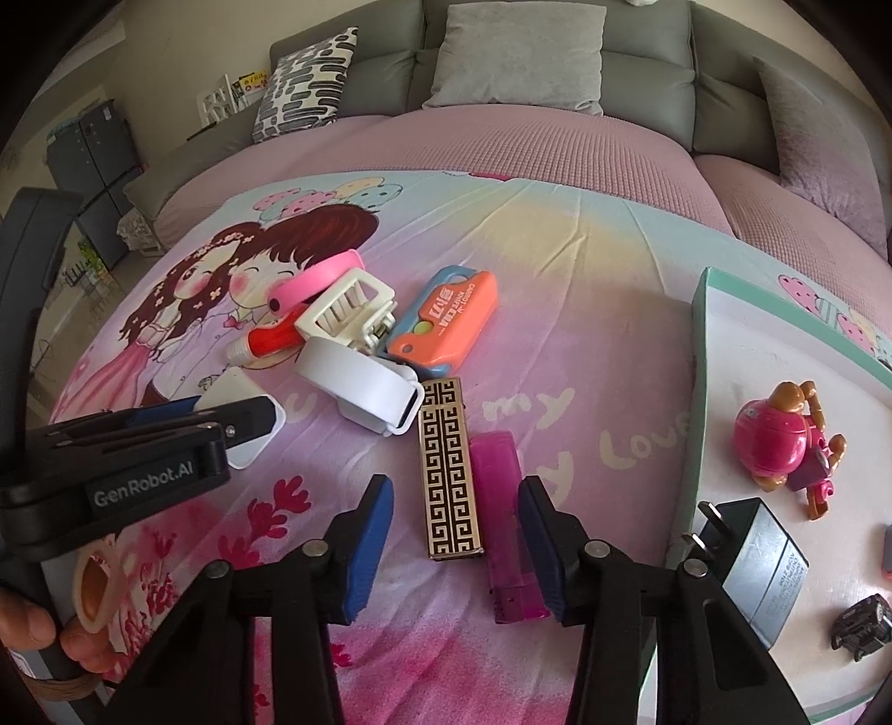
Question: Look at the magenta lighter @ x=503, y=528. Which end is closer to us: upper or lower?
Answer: lower

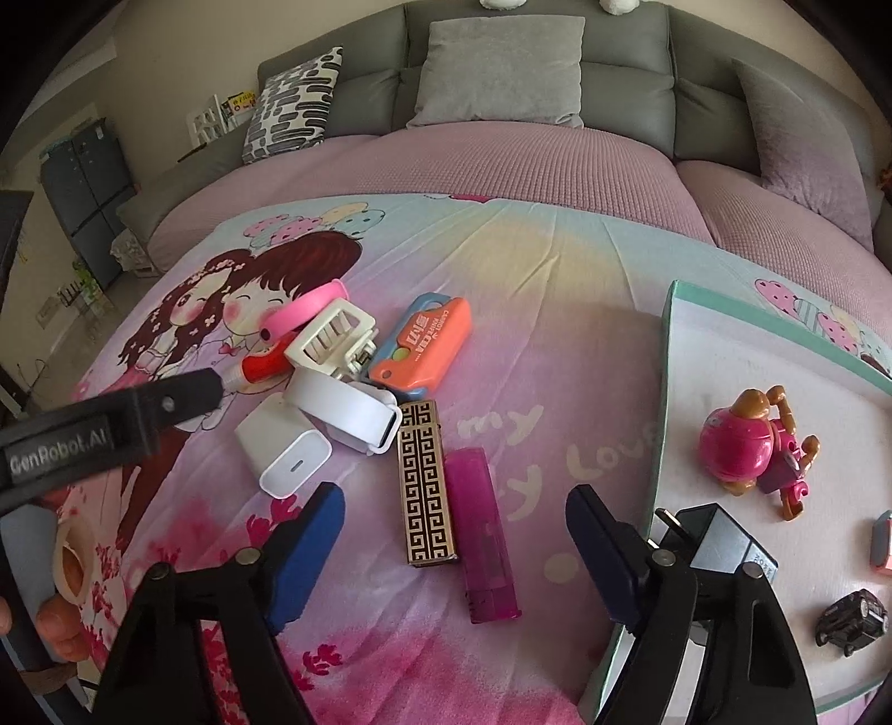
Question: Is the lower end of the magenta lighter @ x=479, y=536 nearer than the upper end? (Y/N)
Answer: Y

